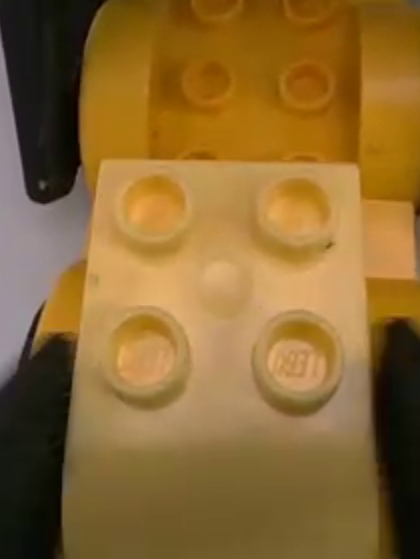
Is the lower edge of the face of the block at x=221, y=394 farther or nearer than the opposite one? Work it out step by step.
Normal (right, down, forward): [-0.06, -0.30, -0.95]
Result: Nearer.

